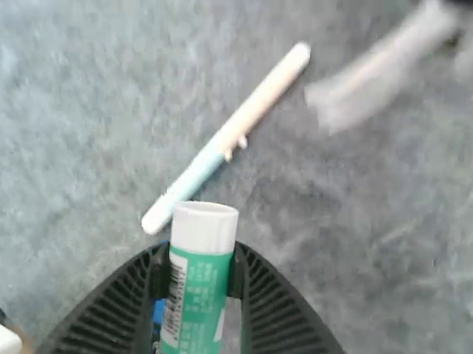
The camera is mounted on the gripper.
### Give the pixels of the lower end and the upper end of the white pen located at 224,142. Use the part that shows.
144,231 and 310,46

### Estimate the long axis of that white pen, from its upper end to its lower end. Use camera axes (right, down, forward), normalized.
[-0.64, 0.74, -0.22]

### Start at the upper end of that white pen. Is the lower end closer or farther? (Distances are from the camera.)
Closer

